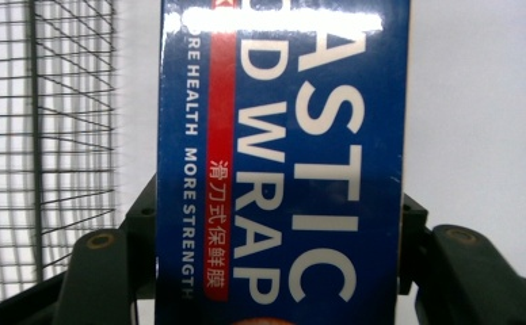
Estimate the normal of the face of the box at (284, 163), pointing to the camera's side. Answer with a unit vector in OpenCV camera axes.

x=0.06, y=0.04, z=-1.00

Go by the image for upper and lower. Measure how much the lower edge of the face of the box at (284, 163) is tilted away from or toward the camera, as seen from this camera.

away from the camera by 3 degrees

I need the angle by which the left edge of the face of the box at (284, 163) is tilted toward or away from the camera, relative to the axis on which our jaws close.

away from the camera by 2 degrees

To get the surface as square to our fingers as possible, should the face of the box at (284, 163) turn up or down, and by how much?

turn it down by 15 degrees

